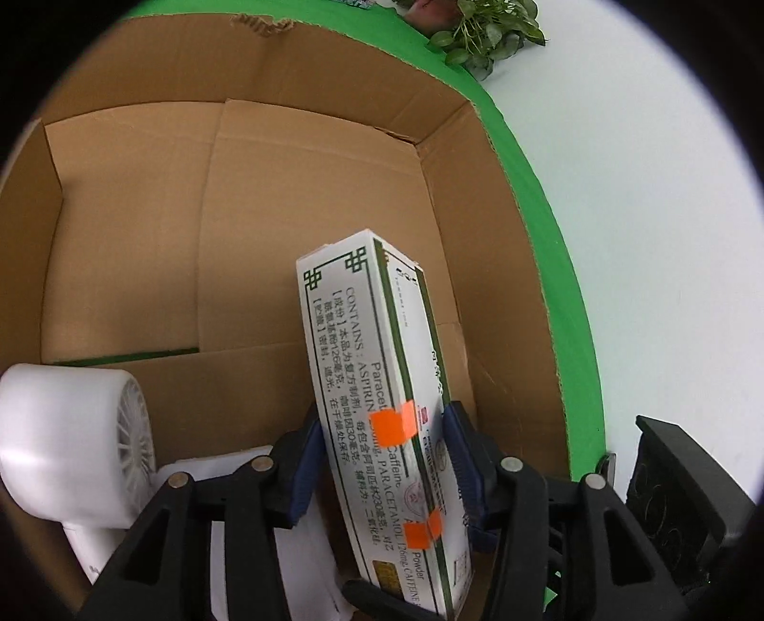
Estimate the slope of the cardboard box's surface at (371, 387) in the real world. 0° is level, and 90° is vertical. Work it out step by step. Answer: Normal (right, down, forward): [-0.45, -0.05, -0.89]
Up: [0.53, -0.25, -0.81]
Result: 60 degrees
